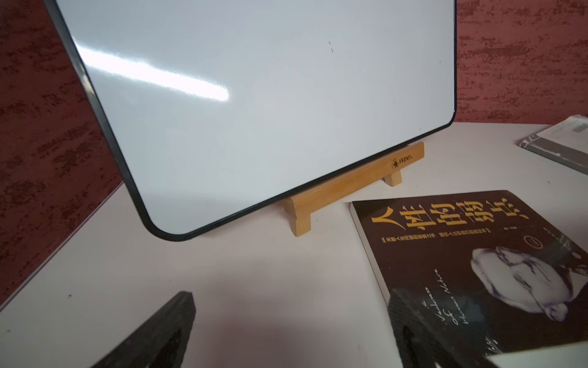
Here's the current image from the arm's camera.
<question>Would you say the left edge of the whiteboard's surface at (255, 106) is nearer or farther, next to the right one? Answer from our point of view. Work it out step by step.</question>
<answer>Normal (right, down, forward): x=0.47, y=0.16, z=-0.87
Result: Nearer</answer>
